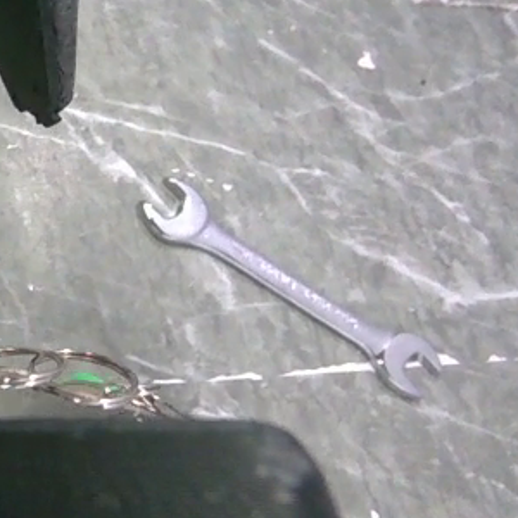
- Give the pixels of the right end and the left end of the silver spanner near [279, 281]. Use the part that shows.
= [434, 381] and [147, 196]
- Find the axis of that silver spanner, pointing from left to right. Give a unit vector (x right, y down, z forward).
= [0.78, 0.54, 0.32]
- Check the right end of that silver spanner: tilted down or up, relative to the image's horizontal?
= down
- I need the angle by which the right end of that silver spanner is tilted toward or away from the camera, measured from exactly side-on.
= away by 21 degrees
